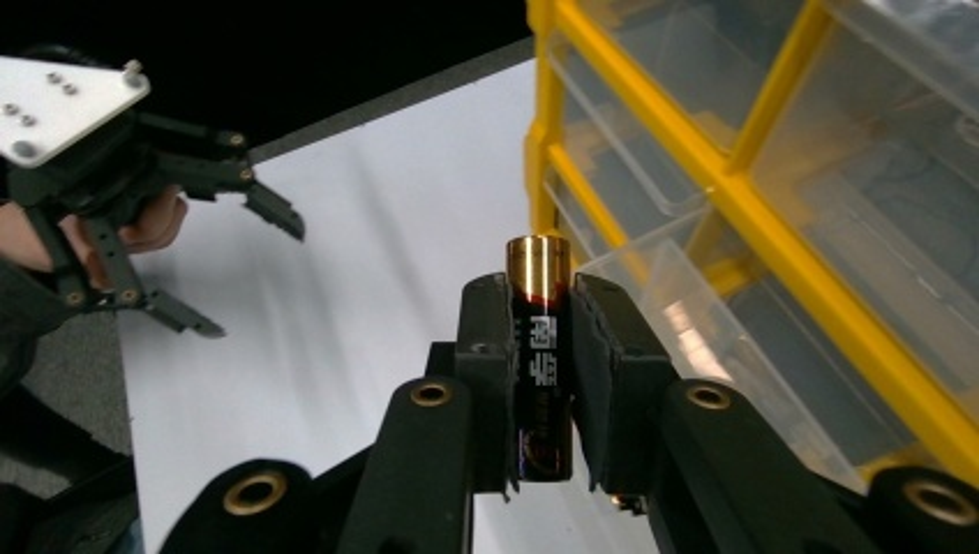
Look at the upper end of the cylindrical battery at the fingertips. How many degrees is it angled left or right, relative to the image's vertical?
2° left
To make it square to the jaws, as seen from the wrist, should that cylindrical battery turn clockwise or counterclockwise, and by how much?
0°
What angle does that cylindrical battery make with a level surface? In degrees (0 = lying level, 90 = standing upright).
10°
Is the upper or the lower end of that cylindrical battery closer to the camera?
lower
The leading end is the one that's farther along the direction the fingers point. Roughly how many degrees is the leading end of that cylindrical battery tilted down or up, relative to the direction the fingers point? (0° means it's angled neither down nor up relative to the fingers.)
54° up
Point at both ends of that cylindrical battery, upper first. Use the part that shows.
[540, 236] and [547, 481]
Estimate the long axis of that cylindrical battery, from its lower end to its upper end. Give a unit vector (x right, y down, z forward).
(0.00, -0.95, 0.31)
